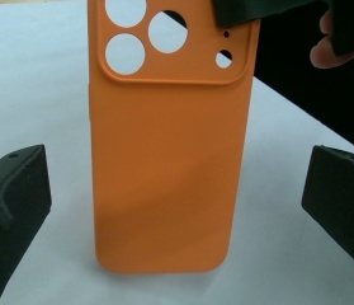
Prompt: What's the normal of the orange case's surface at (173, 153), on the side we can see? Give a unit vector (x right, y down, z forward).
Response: (0.18, 0.31, -0.93)

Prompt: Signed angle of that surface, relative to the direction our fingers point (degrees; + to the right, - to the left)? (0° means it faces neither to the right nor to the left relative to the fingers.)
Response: 5

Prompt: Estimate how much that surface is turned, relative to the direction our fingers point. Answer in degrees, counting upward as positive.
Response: 1

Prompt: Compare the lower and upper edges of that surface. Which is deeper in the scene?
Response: lower

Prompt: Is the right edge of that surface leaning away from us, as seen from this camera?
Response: yes

